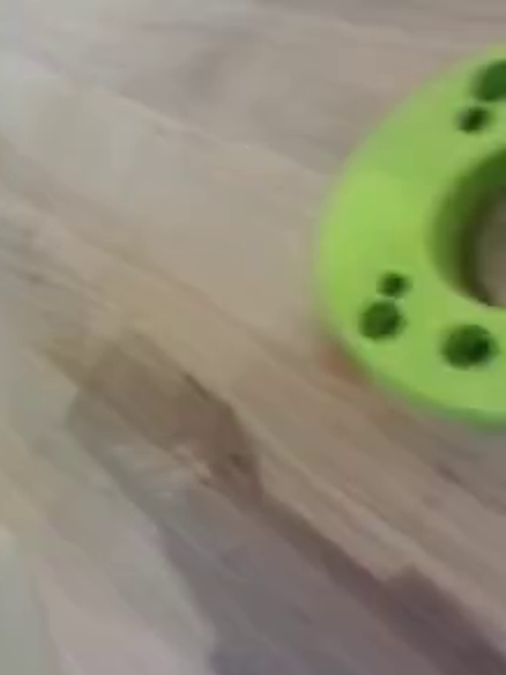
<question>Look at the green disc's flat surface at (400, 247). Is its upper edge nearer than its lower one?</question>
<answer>No.</answer>
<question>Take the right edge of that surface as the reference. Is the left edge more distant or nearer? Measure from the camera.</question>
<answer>More distant.</answer>
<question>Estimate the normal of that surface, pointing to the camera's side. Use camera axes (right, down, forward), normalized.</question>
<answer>x=-0.49, y=-0.18, z=-0.85</answer>
